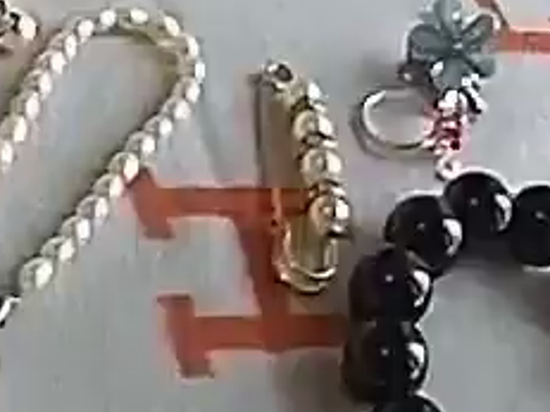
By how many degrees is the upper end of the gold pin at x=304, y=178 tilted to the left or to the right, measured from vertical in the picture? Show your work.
Ends: upper x=287, y=60; lower x=317, y=296
Result: 7 degrees left
